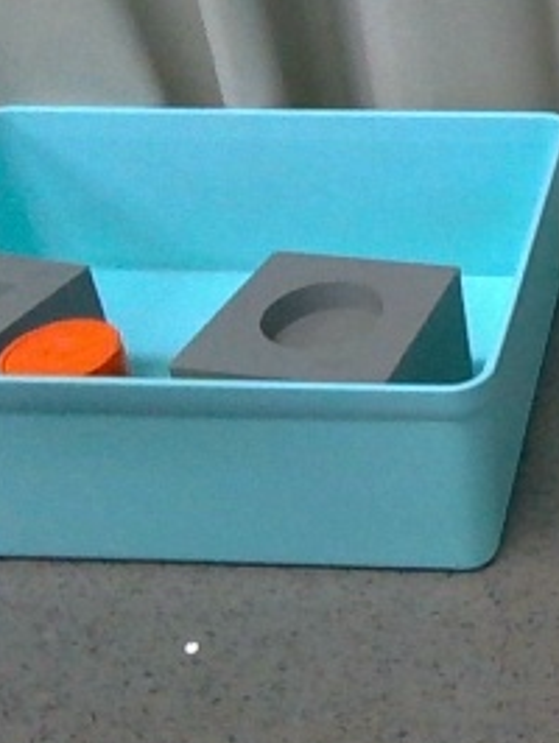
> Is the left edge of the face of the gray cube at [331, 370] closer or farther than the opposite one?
Farther.
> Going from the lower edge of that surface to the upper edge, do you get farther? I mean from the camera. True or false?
True.
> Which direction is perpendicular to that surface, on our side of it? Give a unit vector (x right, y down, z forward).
(-0.21, -0.81, -0.55)
